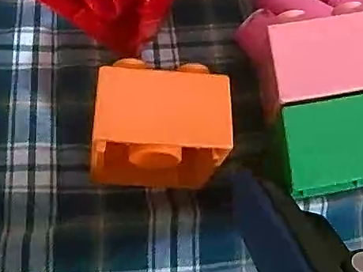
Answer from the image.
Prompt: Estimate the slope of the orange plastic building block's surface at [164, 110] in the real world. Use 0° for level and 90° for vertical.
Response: 4 degrees

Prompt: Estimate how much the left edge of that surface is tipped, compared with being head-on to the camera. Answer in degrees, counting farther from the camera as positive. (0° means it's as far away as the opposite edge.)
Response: -6

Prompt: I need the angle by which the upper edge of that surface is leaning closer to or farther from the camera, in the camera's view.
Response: Farther by 23 degrees

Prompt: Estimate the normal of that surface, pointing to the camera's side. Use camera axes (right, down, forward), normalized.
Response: (0.13, -0.33, -0.93)

